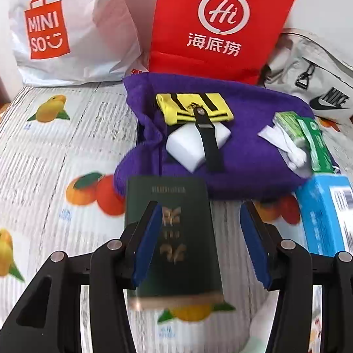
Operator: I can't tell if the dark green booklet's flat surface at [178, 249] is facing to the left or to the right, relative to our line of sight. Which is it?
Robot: Right
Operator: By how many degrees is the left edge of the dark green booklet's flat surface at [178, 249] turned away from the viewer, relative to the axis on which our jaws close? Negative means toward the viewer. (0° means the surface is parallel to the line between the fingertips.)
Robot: -13
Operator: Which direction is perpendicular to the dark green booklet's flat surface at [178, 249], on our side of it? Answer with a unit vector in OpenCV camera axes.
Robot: (0.14, -0.47, -0.87)
